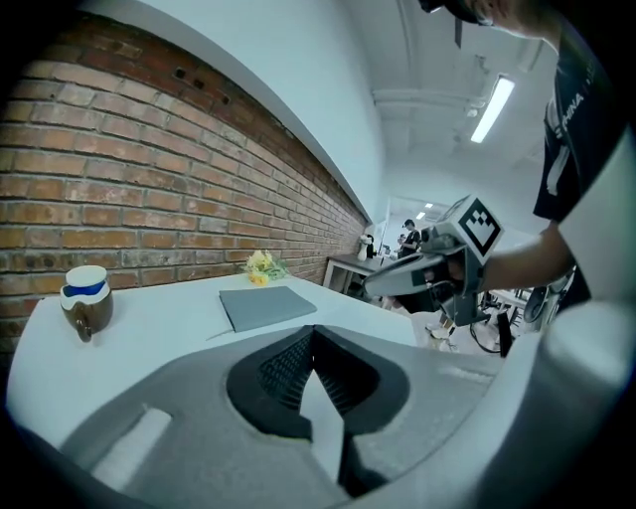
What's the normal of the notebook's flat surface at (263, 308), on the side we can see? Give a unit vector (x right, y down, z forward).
(0.25, -0.95, -0.16)
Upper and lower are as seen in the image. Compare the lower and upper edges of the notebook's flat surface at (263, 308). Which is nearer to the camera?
the lower edge
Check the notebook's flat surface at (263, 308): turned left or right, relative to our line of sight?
right
